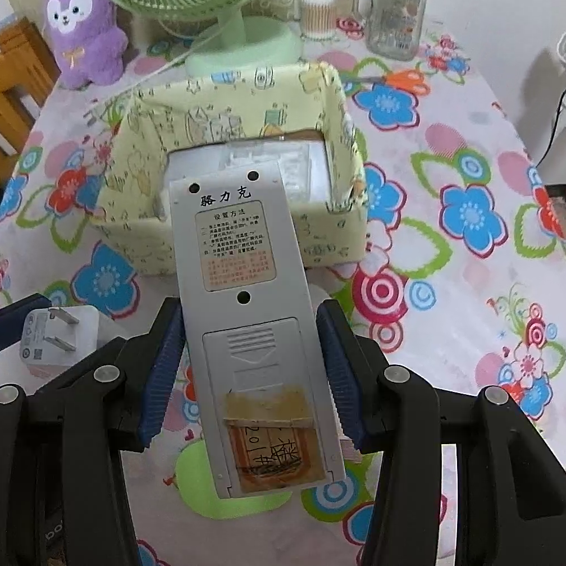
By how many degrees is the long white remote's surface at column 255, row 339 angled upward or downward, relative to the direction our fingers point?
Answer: 36° up
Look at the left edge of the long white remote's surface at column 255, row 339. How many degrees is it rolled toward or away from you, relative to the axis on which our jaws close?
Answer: 5° away
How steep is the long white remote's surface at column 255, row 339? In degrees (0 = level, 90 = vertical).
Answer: 9°
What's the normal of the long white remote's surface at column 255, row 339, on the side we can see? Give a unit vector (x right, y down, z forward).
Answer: [0.00, -0.18, -0.98]
